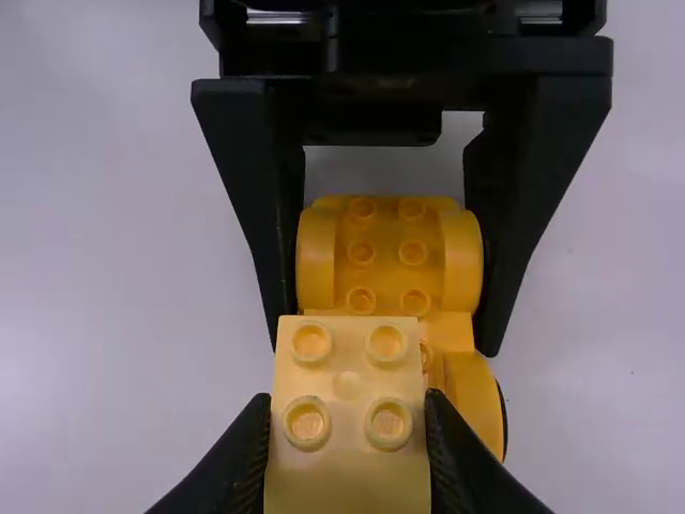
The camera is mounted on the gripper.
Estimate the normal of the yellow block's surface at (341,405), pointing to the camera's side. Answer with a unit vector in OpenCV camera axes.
[-0.01, -0.50, -0.86]
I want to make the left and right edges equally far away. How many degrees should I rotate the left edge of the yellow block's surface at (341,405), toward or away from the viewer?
0 degrees
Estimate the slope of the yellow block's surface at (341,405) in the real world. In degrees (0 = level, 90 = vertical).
4 degrees
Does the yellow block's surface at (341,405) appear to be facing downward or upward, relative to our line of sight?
up
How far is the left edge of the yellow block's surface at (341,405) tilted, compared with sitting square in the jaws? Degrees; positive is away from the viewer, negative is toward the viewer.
-1
